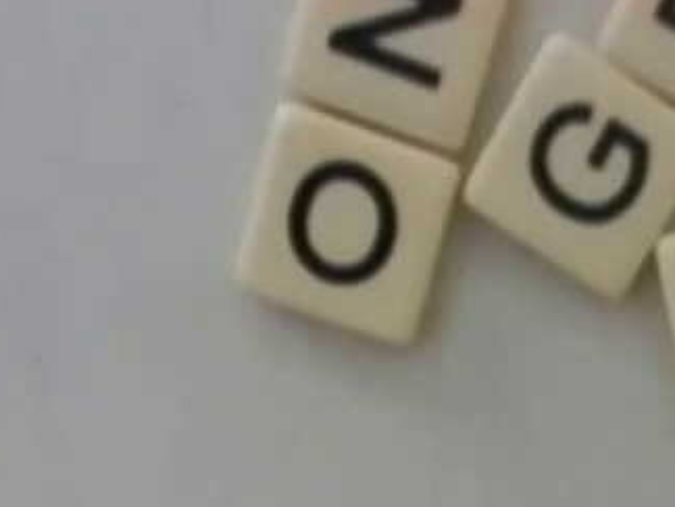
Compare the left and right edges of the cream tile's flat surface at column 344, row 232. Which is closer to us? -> right
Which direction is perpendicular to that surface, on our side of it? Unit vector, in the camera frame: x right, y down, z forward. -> (-0.22, -0.04, -0.97)
